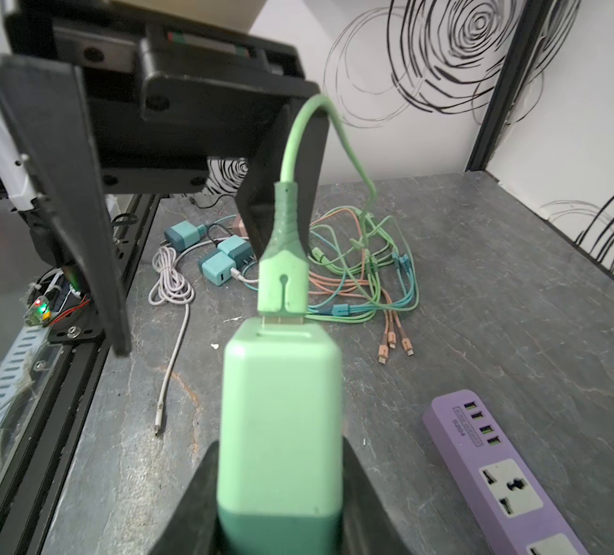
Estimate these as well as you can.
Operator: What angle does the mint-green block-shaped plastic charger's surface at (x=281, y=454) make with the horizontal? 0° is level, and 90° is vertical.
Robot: 46 deg.
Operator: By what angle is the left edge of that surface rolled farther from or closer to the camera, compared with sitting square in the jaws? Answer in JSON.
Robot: {"direction": "farther", "degrees": 3}
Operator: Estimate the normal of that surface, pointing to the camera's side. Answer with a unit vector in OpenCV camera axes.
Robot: [0.06, -0.02, -1.00]
